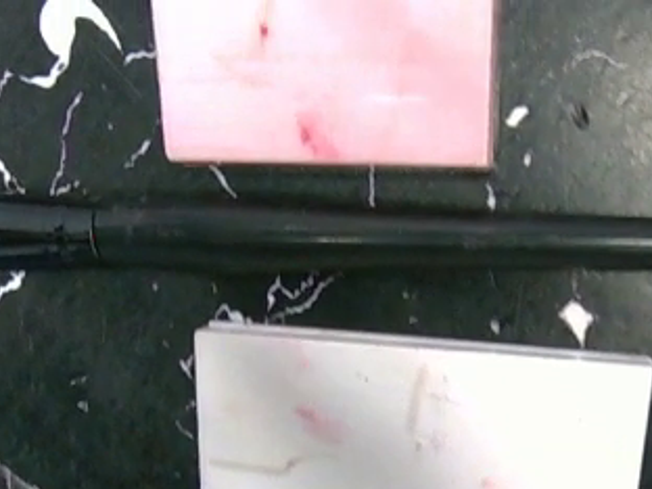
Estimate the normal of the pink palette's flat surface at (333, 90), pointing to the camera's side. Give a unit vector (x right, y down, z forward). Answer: x=-0.26, y=0.02, z=-0.96
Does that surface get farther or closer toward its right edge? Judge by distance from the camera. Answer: Closer
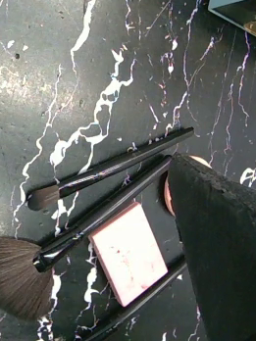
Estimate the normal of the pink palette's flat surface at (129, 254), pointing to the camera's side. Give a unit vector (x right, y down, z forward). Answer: x=0.55, y=0.16, z=-0.82
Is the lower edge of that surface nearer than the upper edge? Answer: No
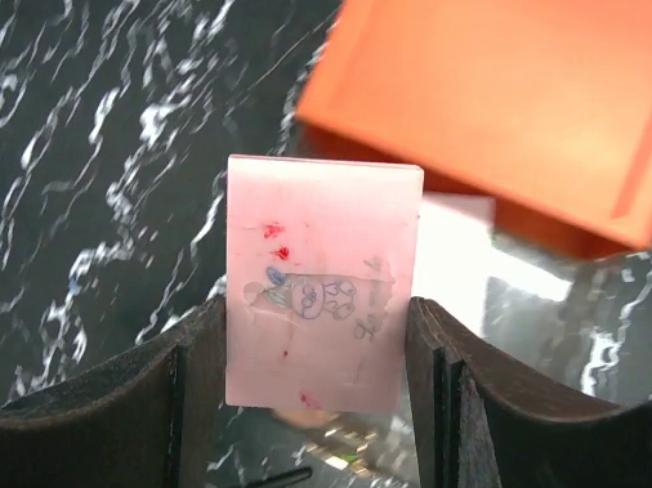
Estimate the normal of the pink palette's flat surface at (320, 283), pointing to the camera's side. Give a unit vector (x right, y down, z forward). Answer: x=-0.03, y=0.20, z=-0.98
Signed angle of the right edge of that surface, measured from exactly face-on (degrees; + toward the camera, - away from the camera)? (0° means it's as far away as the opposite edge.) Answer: 3
